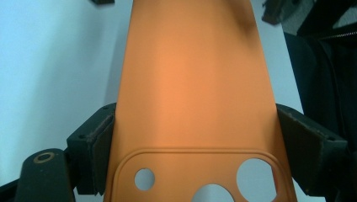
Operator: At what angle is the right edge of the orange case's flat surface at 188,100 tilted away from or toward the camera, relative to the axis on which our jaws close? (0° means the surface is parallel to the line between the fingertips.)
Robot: Away from the camera by 2°.
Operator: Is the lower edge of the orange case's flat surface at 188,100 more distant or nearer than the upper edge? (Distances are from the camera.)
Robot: Nearer.
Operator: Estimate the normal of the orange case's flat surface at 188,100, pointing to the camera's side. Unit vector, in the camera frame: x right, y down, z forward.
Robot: (0.03, -0.39, -0.92)
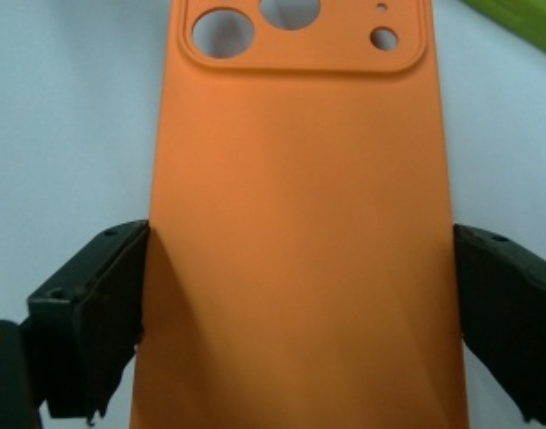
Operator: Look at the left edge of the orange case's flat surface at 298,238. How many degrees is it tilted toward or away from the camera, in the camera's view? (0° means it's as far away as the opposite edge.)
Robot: Toward the camera by 5°.
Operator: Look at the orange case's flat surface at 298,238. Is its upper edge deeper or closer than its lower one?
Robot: Deeper.
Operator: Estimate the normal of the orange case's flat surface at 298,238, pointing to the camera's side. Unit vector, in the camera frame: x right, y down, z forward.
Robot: (0.02, -0.24, -0.97)
